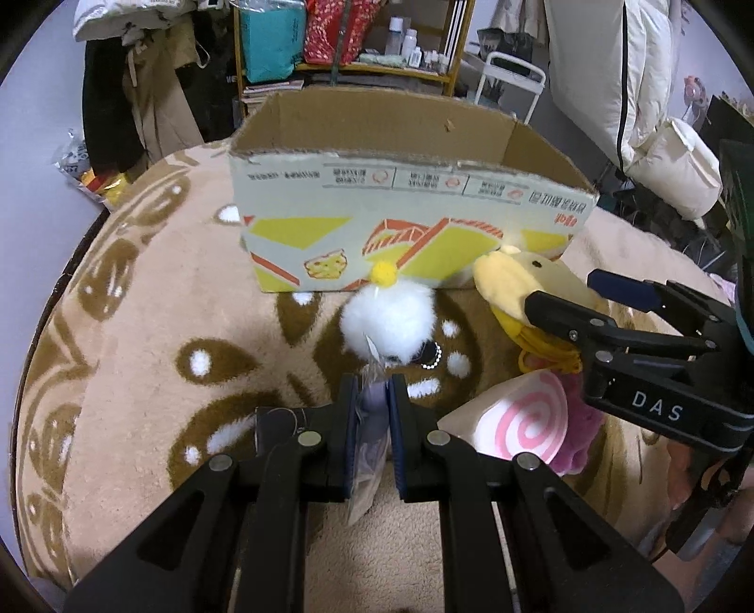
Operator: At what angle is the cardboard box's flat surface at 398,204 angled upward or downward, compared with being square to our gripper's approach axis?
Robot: 42 deg down
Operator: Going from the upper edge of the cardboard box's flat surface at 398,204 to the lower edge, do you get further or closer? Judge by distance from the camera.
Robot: further
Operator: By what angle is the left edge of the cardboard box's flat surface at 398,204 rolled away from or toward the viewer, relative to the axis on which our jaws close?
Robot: 7 deg toward
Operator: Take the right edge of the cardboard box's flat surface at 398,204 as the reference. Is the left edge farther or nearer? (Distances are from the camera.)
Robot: nearer
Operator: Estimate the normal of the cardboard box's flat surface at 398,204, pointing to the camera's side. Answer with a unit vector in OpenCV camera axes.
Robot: [0.12, 0.84, -0.53]
